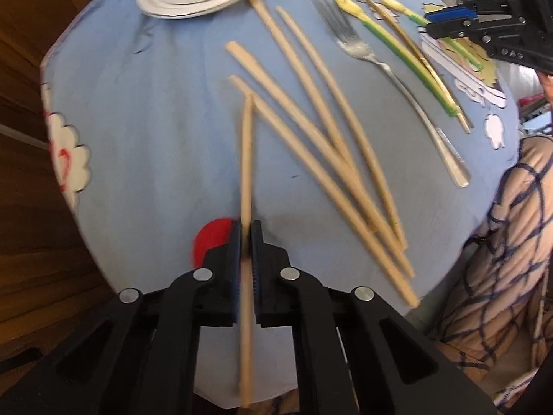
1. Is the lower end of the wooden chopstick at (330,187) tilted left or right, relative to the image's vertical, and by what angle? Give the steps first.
Ends: lower (414,308); upper (232,74)
Result: 38 deg right
